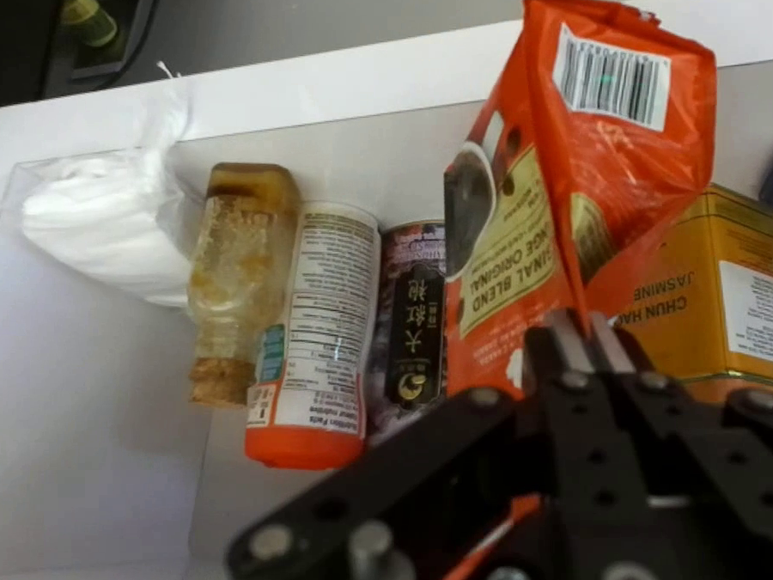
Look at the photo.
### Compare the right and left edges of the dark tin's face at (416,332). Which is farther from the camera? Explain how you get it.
Normal (right, down, forward): (-0.39, -0.29, -0.87)
Result: left

